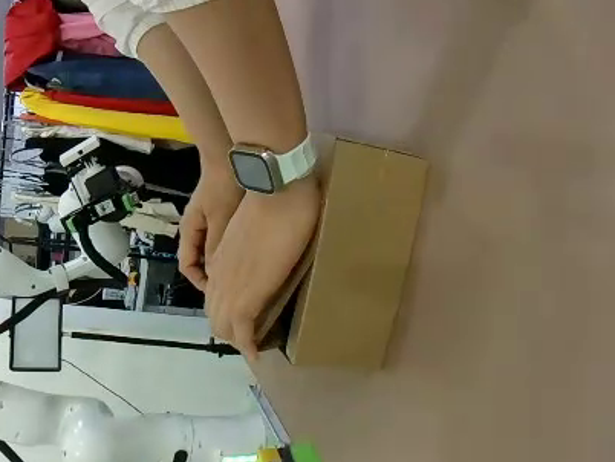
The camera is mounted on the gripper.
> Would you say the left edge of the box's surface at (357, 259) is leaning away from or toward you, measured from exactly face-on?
Toward.
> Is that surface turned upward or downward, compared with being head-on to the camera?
Down.
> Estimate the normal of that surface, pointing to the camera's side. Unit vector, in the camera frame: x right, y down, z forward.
[0.38, 0.15, -0.91]
